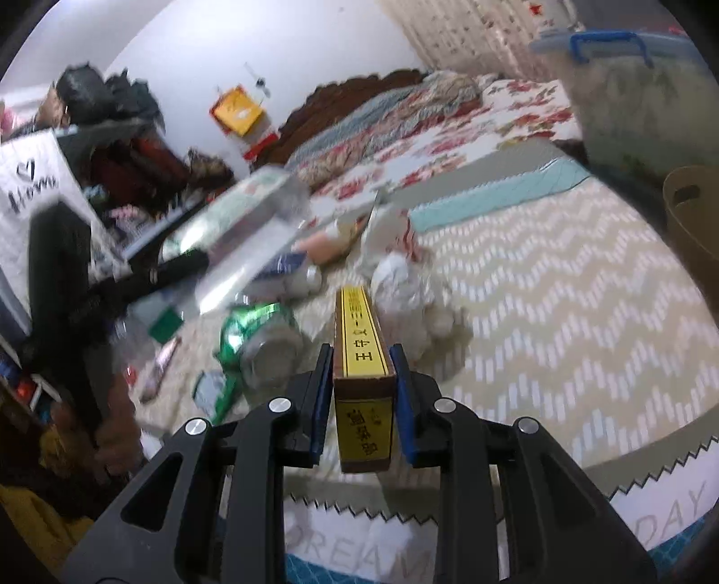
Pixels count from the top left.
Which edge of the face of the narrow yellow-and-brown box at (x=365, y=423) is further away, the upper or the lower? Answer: Lower
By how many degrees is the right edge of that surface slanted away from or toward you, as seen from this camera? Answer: 4 deg away
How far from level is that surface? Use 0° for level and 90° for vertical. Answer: 70 deg
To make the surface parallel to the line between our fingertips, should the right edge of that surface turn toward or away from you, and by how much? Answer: Turn it 2 deg toward me
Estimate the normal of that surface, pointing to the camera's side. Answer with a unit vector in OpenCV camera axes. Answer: [0.04, 0.21, -0.98]
